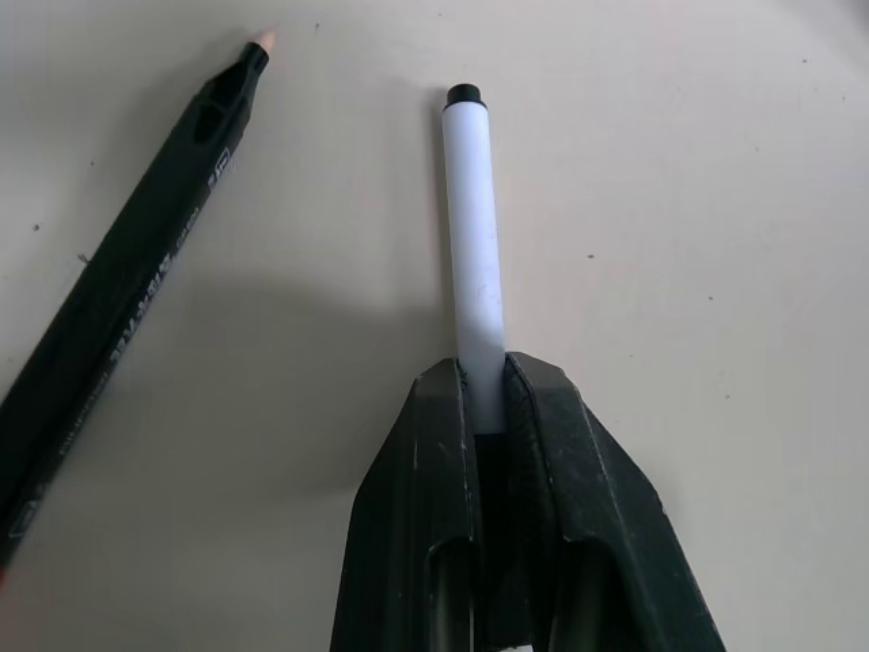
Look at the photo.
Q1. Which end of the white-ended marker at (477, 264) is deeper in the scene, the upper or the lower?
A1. the upper end

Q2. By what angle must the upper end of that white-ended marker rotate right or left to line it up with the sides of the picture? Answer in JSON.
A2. {"turn": "right", "degrees": 4}

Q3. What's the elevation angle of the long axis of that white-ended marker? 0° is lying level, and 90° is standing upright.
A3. 2°

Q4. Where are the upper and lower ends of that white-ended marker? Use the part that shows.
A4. (463, 84) and (488, 433)

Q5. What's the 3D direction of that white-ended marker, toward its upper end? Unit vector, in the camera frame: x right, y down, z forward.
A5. [-0.05, -0.98, 0.20]

